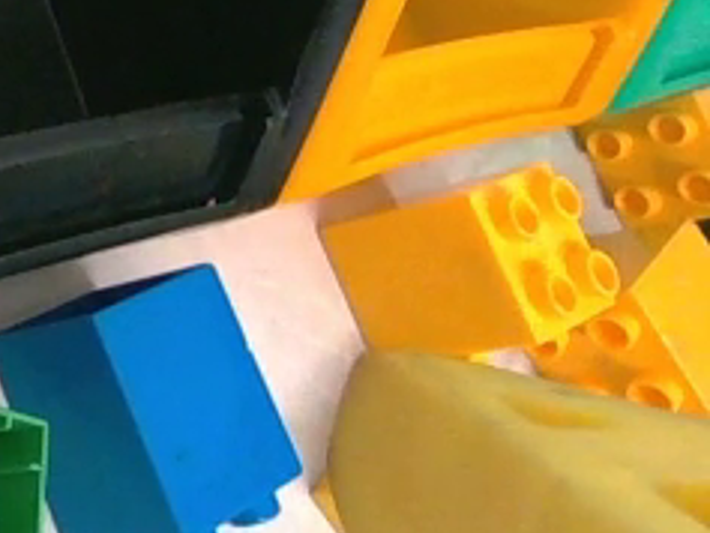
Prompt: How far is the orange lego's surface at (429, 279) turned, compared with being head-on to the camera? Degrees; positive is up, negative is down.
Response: -21

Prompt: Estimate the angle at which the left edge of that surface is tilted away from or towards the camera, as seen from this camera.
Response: away by 33 deg

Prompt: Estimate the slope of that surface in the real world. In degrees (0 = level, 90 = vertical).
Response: 89 deg

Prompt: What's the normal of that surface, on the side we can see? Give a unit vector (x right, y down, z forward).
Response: [-0.56, 0.30, -0.77]

